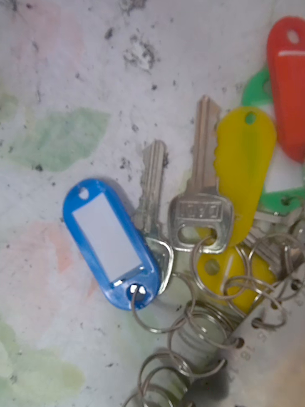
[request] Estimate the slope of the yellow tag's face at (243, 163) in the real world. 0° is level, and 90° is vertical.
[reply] 9 degrees
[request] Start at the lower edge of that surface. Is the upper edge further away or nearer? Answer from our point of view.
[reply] Further away
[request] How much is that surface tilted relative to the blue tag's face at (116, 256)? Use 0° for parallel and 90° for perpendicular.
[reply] 10 degrees
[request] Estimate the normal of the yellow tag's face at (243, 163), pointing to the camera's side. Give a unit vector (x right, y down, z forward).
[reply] x=-0.25, y=-0.08, z=-0.96
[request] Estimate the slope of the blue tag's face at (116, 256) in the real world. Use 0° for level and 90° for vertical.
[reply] 3 degrees
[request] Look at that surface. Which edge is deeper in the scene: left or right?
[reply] The left edge
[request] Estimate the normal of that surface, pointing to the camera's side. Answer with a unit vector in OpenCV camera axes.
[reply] x=-0.10, y=-0.14, z=-0.99
